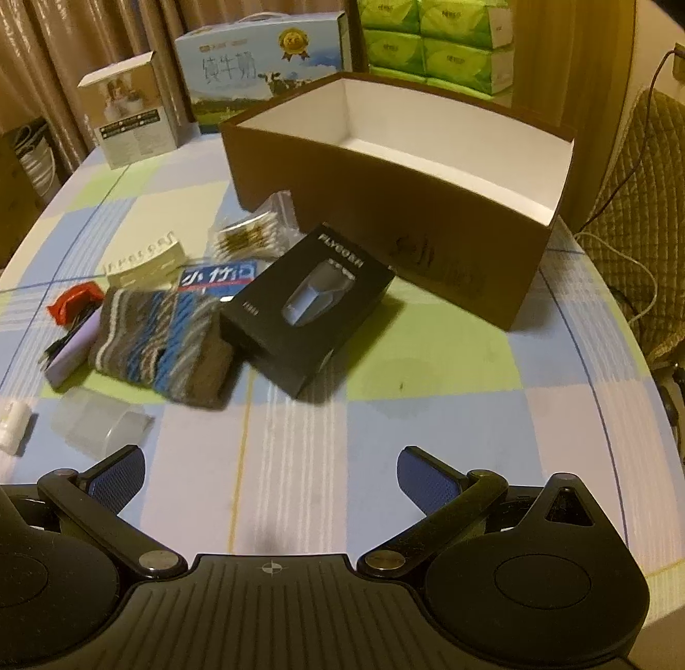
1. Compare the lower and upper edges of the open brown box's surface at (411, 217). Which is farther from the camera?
the lower edge
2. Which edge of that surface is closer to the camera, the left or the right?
the right edge
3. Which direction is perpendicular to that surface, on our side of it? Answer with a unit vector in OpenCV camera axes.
x=-0.59, y=0.66, z=-0.47
